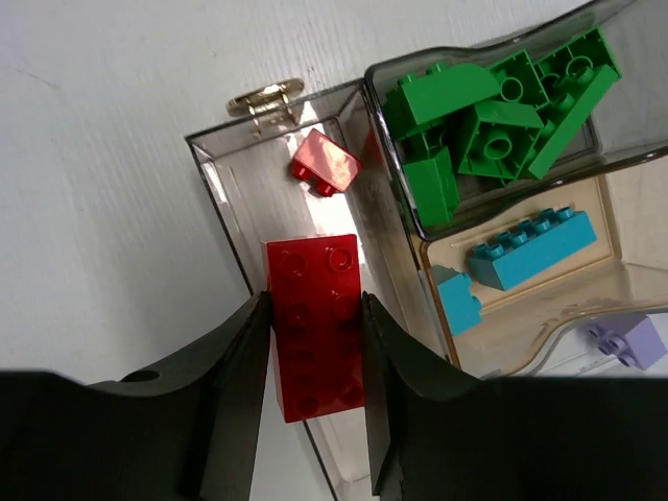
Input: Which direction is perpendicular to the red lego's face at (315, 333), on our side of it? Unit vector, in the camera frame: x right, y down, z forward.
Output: x=0.15, y=0.06, z=-0.99
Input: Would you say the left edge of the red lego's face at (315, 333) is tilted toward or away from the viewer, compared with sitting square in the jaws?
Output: Toward the viewer.
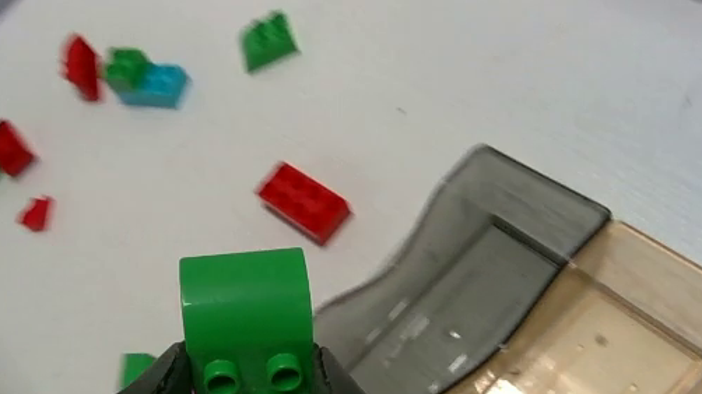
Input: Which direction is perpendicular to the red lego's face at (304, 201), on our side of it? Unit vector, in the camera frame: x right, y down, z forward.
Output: x=-0.26, y=-0.45, z=-0.86
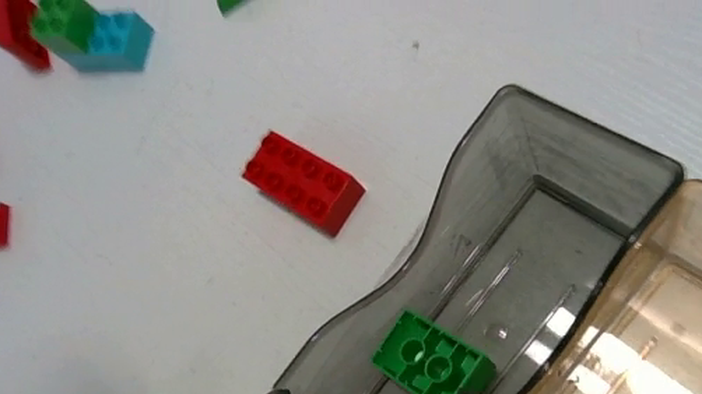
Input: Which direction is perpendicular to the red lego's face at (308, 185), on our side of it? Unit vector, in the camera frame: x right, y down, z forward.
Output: x=-0.42, y=-0.33, z=-0.85
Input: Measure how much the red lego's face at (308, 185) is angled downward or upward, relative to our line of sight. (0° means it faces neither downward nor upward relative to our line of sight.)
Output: Upward by 23°.
